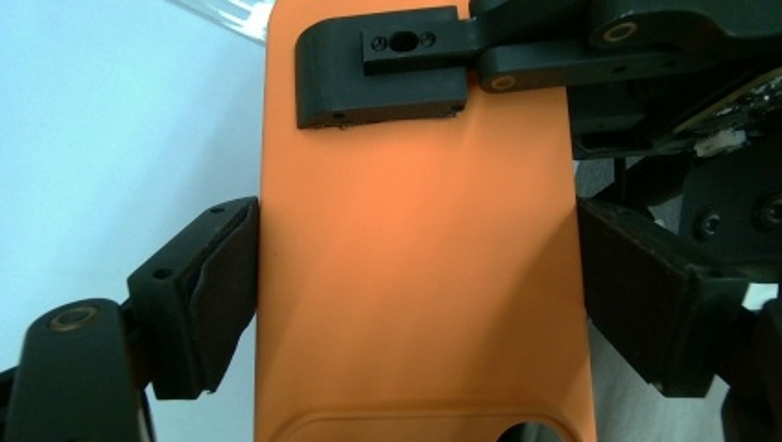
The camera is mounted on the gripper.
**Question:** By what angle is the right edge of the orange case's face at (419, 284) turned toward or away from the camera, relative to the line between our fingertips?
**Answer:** 0 deg.

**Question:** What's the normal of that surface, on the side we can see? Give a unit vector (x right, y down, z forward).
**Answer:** (0.00, -0.18, -0.98)

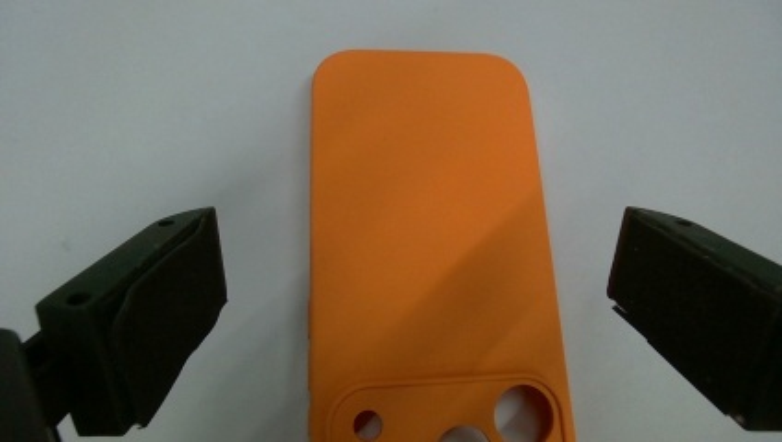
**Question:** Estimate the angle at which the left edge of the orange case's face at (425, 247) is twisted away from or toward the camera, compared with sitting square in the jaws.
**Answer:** Toward by 6 deg.

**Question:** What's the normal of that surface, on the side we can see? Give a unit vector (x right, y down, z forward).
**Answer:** (0.10, -0.24, -0.97)

